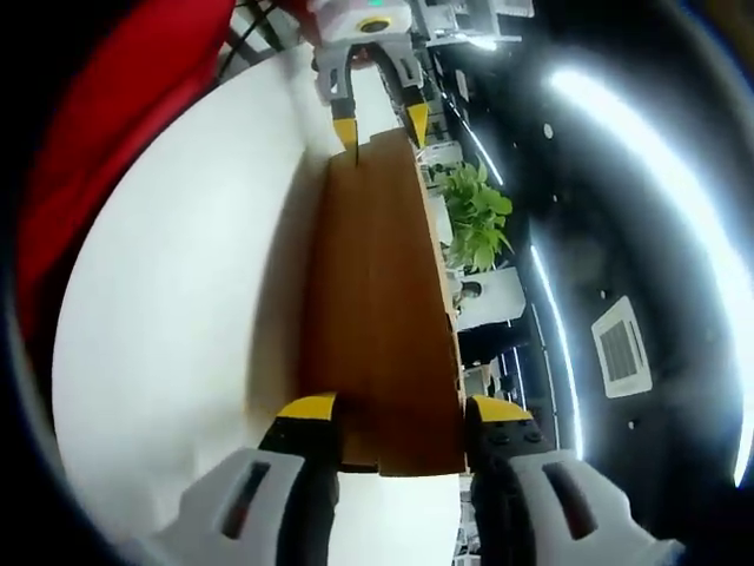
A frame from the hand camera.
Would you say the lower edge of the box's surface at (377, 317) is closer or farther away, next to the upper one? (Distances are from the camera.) Closer.
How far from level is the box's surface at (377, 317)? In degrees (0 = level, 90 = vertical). 85 degrees.
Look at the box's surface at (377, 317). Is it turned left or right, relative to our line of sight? Left.
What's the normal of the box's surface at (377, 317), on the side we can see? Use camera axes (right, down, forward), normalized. x=-0.45, y=-0.43, z=-0.78
